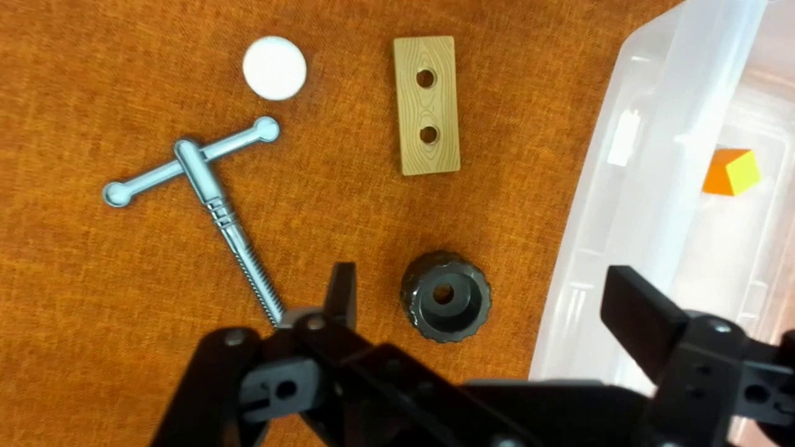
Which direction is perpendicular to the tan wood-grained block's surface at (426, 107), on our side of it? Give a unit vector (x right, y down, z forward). (0.22, 0.16, -0.96)
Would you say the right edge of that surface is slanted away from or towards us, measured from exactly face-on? Away.
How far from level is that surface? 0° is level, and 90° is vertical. 3°.
